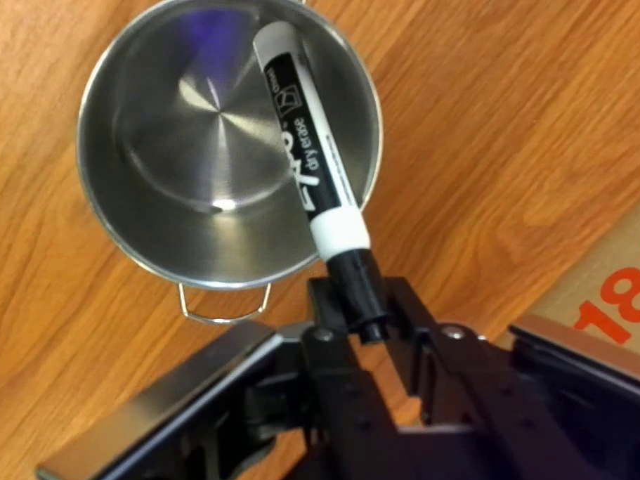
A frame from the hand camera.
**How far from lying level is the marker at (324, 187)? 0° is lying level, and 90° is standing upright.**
34°

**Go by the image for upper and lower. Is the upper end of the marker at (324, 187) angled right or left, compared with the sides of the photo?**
Left

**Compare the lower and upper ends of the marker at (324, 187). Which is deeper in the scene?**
The upper end

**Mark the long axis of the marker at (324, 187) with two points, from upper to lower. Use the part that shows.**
(271, 23) and (374, 342)

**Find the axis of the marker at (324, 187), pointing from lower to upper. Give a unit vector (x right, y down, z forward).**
[-0.30, -0.94, 0.15]

